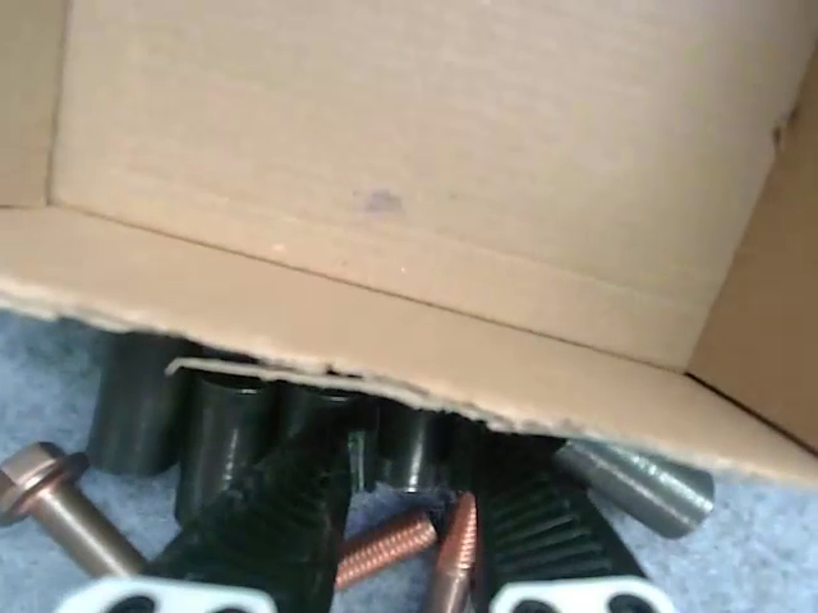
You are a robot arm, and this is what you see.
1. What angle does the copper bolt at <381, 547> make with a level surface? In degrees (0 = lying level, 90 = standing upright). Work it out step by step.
Ends: right <430, 522>; left <329, 574>
Axis, left to right (right, down, forward): (0.87, -0.48, -0.12)
Up: (-0.05, 0.24, -0.97)
Result: 3°.
